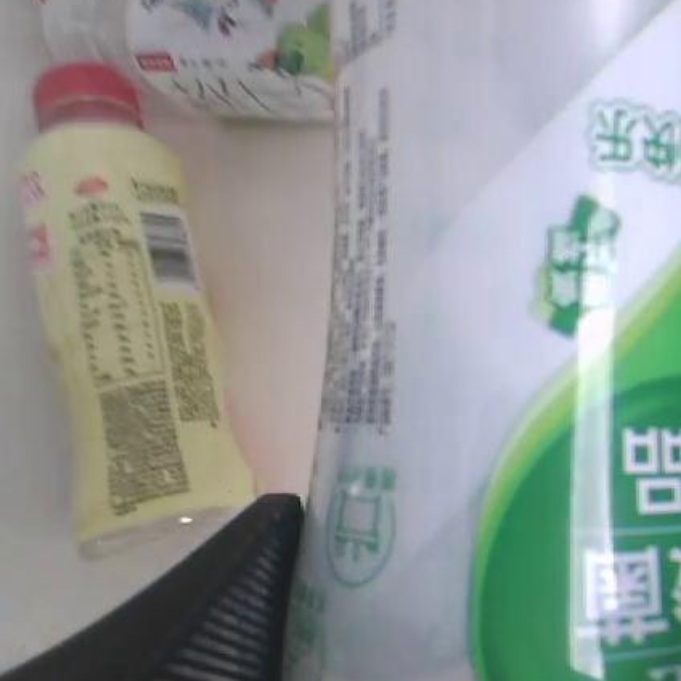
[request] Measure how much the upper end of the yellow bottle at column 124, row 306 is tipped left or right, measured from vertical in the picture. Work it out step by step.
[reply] Ends: upper column 72, row 63; lower column 173, row 534
Result: Left by 12°
